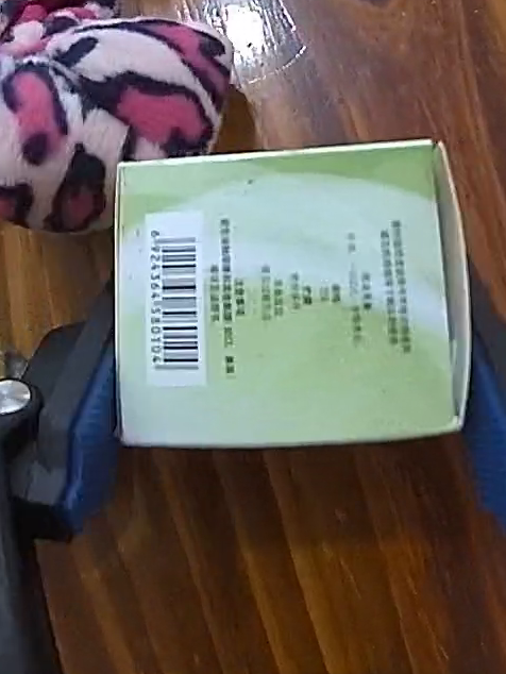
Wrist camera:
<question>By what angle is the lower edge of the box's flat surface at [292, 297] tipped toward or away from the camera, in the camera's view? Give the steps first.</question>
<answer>Normal (right, down, forward): x=-0.12, y=-0.06, z=-0.99
Result: 7 degrees toward</answer>
